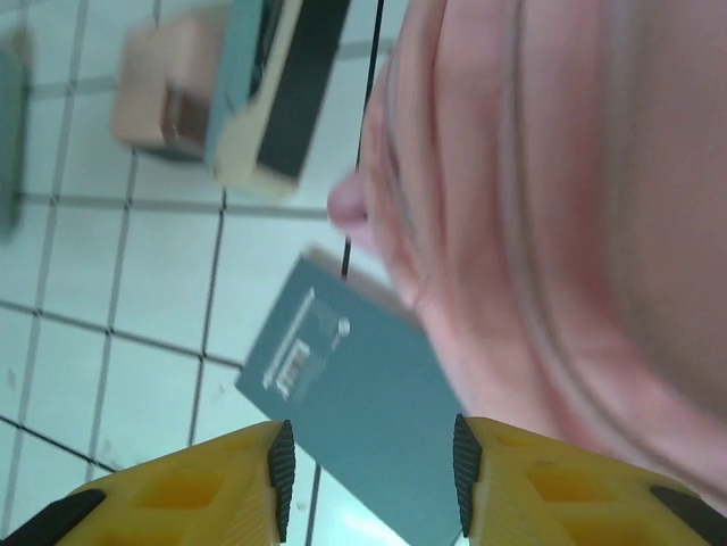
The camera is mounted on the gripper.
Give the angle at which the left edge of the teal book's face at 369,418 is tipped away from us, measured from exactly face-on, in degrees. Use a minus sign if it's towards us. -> 26
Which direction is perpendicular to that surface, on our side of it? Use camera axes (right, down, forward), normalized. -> (-0.43, -0.04, -0.90)
